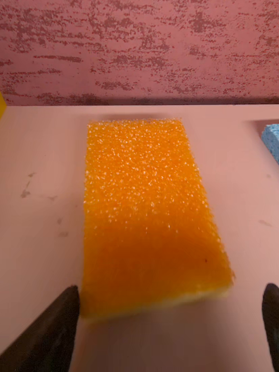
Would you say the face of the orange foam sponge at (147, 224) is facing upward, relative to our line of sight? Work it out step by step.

Normal (right, down, forward): [-0.04, -0.61, -0.79]
Result: Yes

